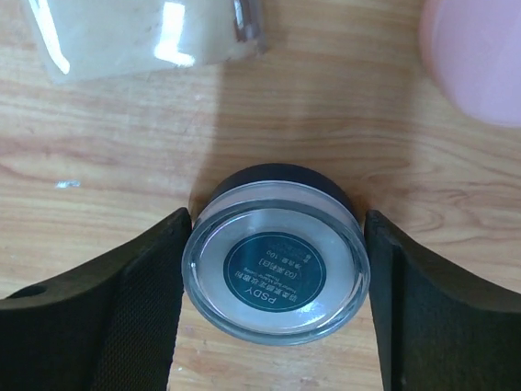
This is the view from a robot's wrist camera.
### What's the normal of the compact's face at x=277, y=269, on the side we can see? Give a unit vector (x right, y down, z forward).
[-0.07, 0.43, -0.90]

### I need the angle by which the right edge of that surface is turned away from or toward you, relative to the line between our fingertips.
1° away from me.

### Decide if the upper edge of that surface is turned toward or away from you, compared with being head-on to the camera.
Toward me.

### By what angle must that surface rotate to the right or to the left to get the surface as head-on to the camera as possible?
Turn it 2° to the right.

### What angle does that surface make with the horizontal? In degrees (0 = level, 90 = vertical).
5°.

